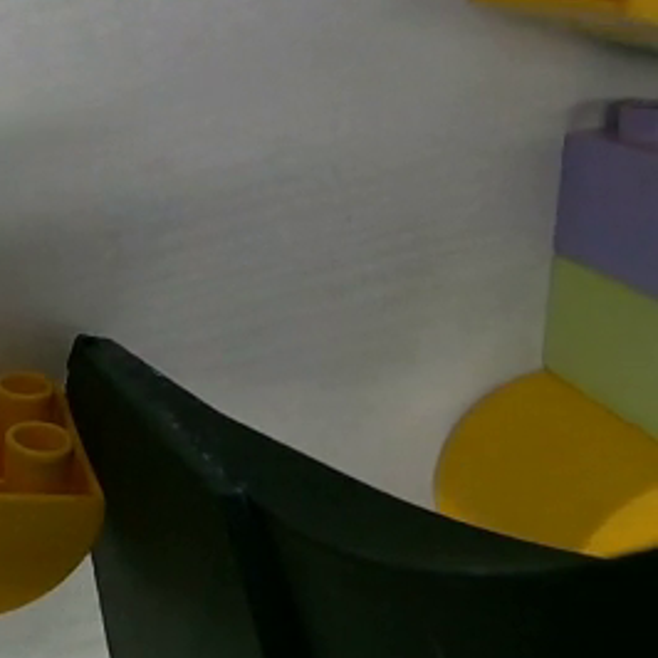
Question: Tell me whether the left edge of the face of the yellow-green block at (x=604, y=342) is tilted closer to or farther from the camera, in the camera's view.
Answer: farther from the camera

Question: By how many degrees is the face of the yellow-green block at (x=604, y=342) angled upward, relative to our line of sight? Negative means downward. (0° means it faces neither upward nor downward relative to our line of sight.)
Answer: -8

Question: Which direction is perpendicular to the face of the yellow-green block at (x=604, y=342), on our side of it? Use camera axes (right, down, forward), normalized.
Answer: [-0.92, 0.07, -0.39]

